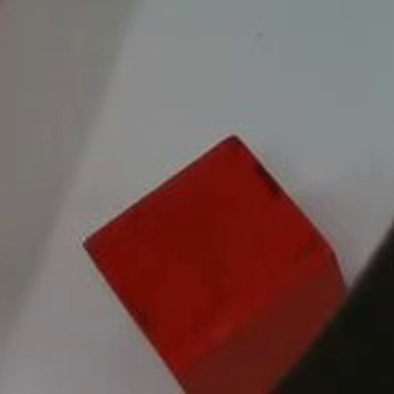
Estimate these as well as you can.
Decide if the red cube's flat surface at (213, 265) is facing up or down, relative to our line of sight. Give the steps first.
Normal (right, down, forward): [-0.25, -0.47, -0.85]
Result: Up.
